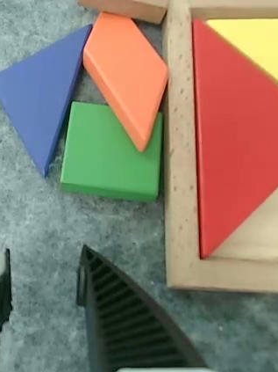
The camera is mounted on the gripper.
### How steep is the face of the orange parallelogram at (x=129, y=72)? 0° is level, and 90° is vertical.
9 degrees

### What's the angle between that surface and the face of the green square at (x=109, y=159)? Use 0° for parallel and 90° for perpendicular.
7 degrees

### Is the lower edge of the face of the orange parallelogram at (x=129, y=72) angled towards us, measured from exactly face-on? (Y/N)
Y

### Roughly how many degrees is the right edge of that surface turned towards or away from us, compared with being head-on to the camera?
8 degrees away from us

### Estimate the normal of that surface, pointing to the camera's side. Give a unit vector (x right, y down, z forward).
[0.14, -0.41, -0.90]

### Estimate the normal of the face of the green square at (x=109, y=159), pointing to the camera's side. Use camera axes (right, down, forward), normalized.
[0.20, -0.30, -0.93]

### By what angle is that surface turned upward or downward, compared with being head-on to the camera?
22 degrees upward

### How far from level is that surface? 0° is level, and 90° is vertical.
3 degrees

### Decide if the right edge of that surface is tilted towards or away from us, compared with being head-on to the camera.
away from us

